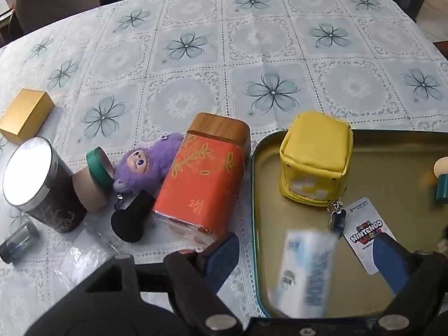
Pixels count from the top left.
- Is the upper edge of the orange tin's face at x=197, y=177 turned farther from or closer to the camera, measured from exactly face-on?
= Farther
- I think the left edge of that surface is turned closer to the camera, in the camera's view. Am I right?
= No
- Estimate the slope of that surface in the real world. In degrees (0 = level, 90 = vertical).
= 0°
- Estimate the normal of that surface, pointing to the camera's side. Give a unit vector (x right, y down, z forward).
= x=-0.12, y=-0.49, z=-0.86
